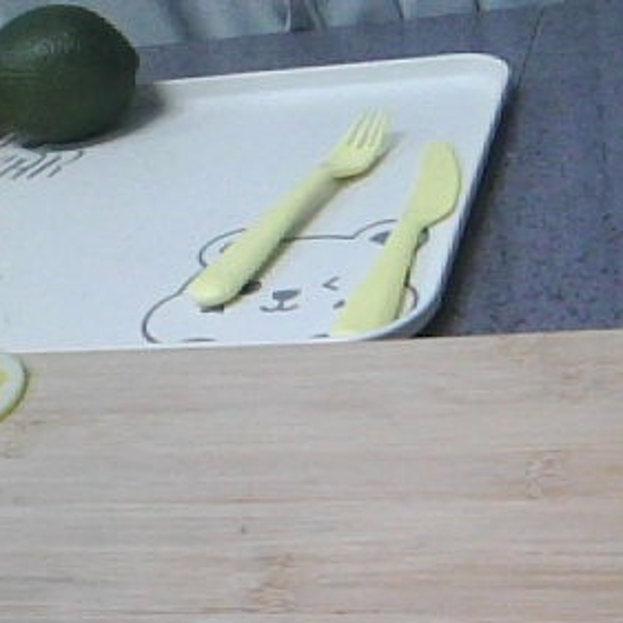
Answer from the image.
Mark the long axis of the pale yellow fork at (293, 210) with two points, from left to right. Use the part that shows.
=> (197, 301) and (390, 118)
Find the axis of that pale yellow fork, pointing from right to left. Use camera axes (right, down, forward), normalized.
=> [-0.49, 0.54, -0.68]
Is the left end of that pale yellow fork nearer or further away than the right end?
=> Nearer.
